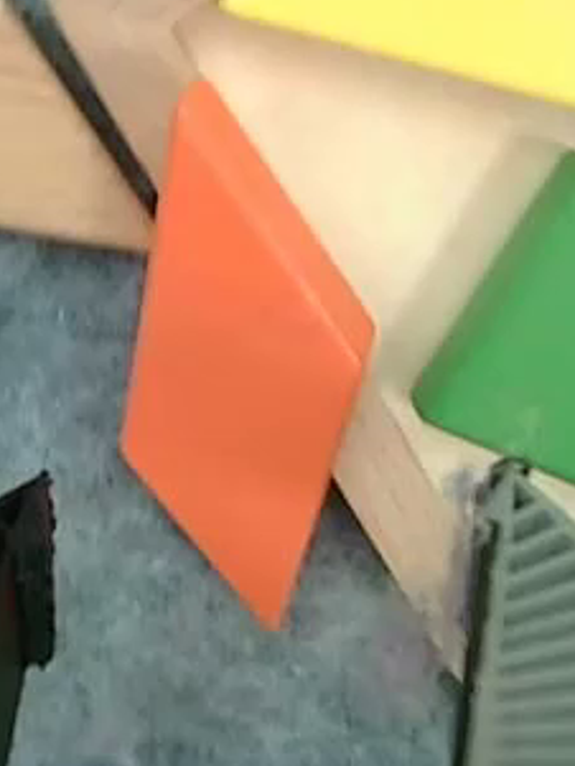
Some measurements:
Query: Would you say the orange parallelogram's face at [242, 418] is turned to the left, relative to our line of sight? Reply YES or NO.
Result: YES
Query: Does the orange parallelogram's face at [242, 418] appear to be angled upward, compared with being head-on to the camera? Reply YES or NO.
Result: NO
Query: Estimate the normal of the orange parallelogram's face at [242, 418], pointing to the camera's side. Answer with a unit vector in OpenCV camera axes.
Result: x=-0.30, y=0.55, z=-0.78
